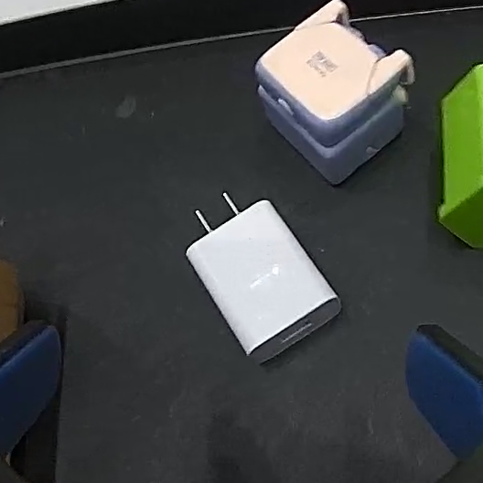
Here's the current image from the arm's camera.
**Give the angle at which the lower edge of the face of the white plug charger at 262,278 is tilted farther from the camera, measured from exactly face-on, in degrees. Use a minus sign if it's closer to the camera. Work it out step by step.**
Normal (right, down, forward): x=-0.23, y=-0.35, z=-0.91
Result: -18

